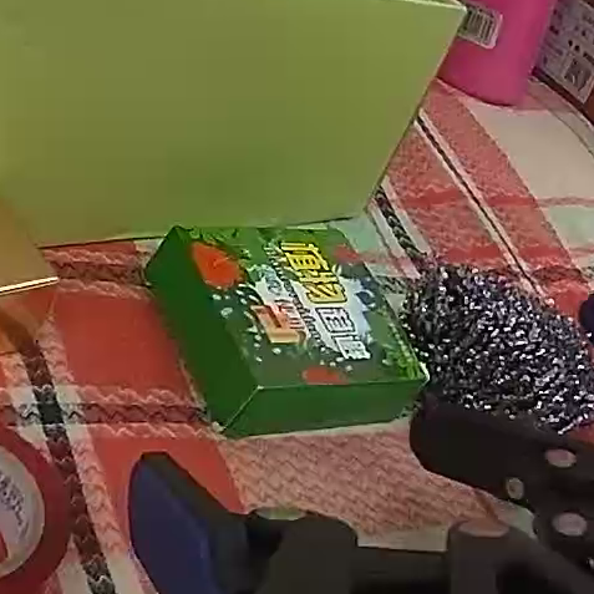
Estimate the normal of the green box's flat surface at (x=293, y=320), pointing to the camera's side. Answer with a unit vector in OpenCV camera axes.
(0.44, -0.69, -0.58)
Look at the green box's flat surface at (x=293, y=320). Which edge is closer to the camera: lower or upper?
lower
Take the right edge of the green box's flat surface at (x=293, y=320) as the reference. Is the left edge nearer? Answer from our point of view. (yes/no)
yes
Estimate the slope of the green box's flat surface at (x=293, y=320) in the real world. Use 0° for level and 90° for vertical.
3°
